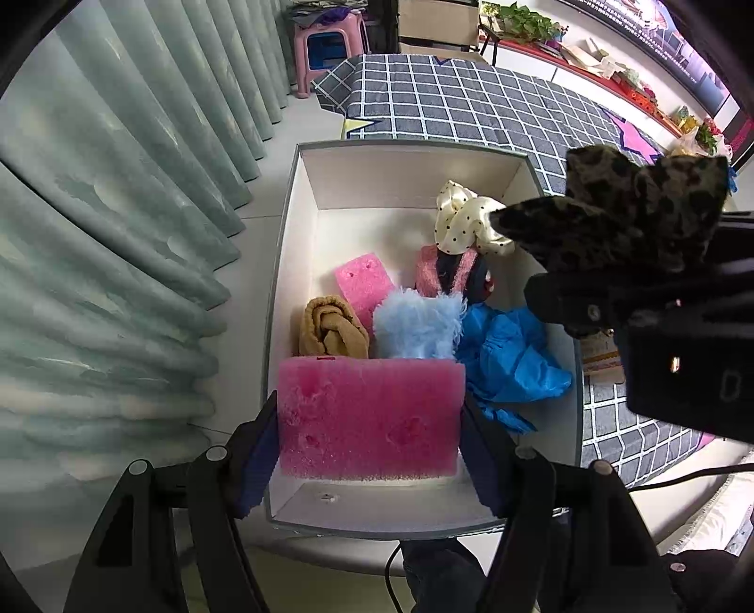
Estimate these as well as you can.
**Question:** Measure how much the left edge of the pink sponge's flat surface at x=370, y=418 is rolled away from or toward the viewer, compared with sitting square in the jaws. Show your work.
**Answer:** Normal (right, down, forward): [0.04, -0.16, -0.99]
Line between the fingertips: [1.00, 0.01, 0.04]
Result: 0°

